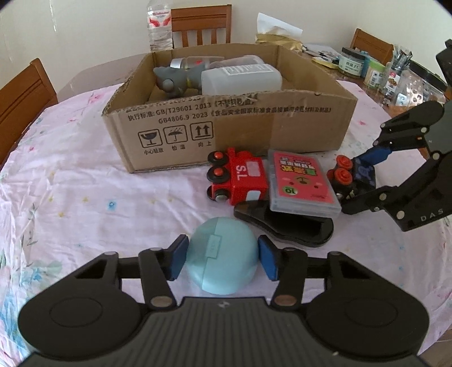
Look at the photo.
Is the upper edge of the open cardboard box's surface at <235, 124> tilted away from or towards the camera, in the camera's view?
towards the camera
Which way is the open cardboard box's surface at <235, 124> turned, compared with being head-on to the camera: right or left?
right
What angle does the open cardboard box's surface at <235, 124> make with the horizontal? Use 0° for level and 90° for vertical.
88°
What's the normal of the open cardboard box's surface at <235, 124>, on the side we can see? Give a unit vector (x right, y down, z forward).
(0.15, 0.75, -0.64)
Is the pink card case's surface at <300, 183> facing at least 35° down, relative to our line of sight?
no
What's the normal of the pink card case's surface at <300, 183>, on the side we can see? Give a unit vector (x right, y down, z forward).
(0.07, -0.83, -0.56)
